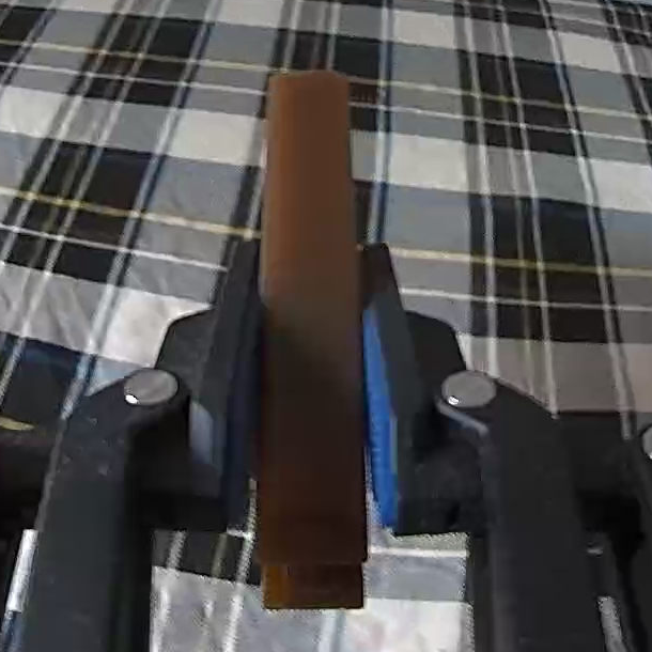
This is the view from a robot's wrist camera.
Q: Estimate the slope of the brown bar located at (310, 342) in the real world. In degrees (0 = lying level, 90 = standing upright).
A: 9 deg
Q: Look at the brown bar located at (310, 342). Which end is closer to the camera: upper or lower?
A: lower
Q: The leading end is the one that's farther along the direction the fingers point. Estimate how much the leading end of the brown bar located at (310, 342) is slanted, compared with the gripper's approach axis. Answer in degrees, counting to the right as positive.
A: -1
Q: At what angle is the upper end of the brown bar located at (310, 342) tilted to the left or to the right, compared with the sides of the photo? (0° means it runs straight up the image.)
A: left by 1 deg
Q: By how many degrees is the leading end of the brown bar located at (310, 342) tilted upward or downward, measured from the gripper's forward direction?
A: up by 36 deg
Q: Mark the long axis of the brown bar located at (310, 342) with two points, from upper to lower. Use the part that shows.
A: (307, 72) and (314, 608)
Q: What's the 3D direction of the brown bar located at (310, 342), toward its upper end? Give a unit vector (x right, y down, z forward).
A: [-0.02, -0.95, 0.32]
